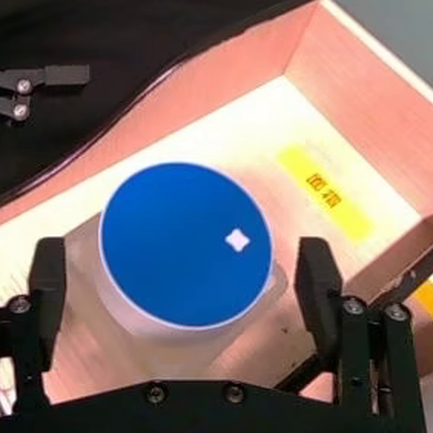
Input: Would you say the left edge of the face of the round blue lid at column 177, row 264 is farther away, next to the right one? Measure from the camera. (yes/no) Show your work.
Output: Normal (right, down, forward): (-0.16, 0.57, -0.81)
Result: yes
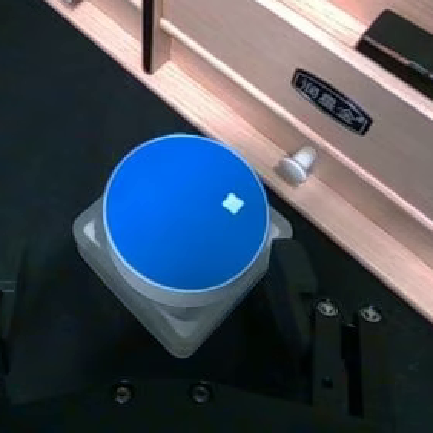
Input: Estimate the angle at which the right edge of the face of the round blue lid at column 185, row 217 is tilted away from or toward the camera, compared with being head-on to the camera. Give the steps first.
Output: Normal (right, down, forward): (0.09, -0.37, -0.93)
Result: away from the camera by 3°
